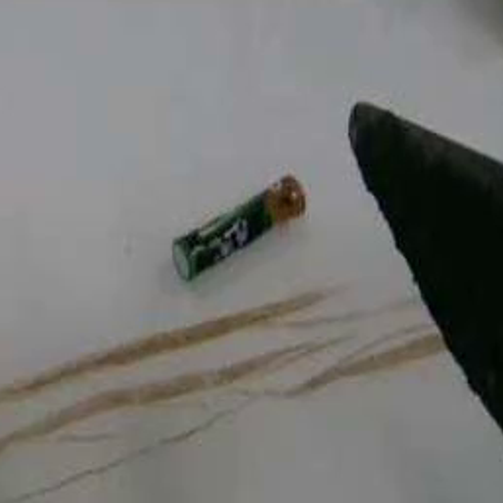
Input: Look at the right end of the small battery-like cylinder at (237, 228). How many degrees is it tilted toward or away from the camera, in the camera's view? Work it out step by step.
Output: Ends: right (302, 189); left (175, 265)
Axis, left to right (right, down, forward): x=0.77, y=-0.39, z=0.51
Result: 31° away
